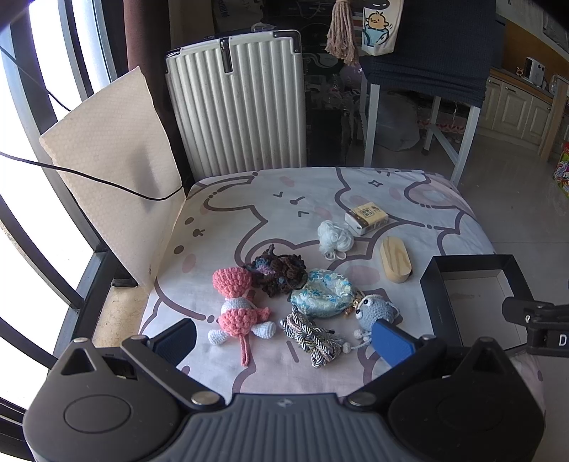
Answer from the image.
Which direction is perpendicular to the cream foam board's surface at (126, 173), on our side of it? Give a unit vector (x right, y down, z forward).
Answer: [1.00, -0.04, -0.06]
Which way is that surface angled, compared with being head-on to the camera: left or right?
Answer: Right
